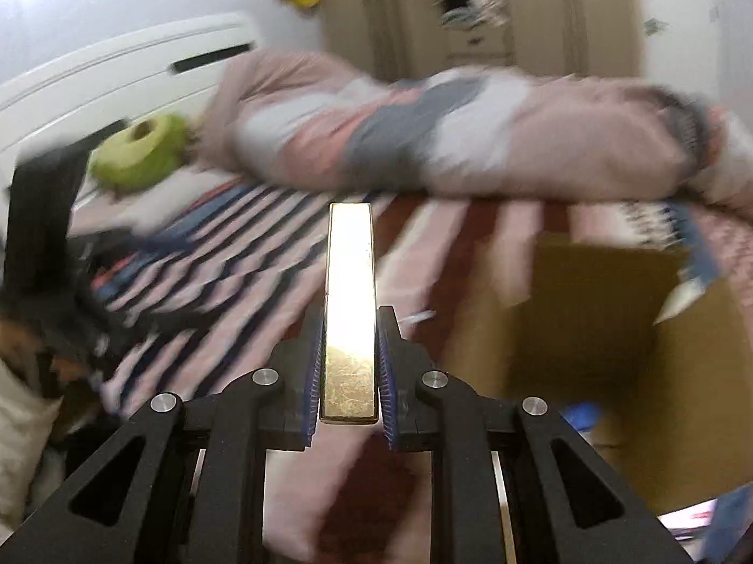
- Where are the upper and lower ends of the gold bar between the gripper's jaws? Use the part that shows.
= <352, 203> and <347, 423>
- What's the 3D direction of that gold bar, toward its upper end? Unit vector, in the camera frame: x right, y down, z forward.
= x=-0.03, y=-0.85, z=0.52
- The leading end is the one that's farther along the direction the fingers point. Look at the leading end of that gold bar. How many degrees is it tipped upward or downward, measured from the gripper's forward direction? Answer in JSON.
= {"direction": "up", "degrees": 35}
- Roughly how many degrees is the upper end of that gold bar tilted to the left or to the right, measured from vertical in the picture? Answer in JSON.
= {"direction": "right", "degrees": 1}
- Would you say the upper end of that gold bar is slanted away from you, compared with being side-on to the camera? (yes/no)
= yes
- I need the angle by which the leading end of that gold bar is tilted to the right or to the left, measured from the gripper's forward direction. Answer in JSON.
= {"direction": "right", "degrees": 2}
